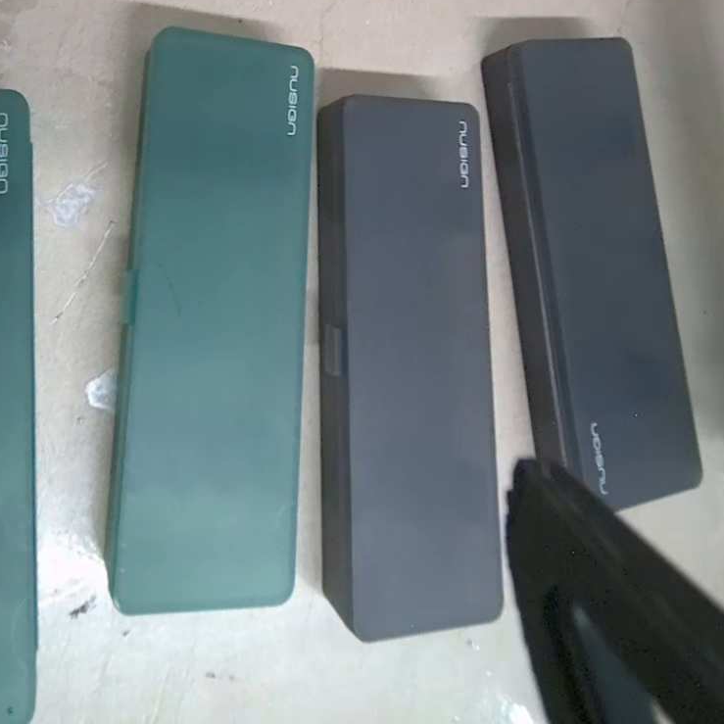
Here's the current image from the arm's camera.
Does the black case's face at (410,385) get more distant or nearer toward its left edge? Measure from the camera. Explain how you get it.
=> Normal (right, down, forward): [0.48, 0.15, -0.86]
Result: nearer
